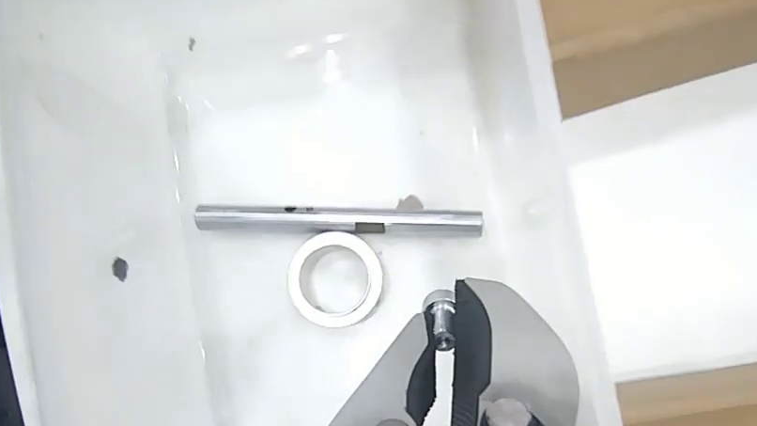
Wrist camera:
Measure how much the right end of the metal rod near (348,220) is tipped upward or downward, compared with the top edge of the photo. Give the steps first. Ends: right (483,225); left (194,216)
Result: Down by 2 degrees
